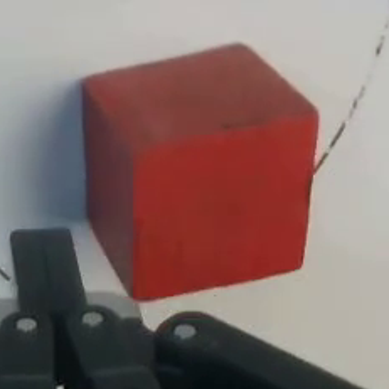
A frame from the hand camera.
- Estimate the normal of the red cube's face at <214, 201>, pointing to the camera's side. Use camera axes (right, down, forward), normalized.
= [0.34, 0.47, -0.81]
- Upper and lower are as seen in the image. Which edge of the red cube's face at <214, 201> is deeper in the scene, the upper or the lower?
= lower
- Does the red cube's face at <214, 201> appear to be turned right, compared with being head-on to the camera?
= yes
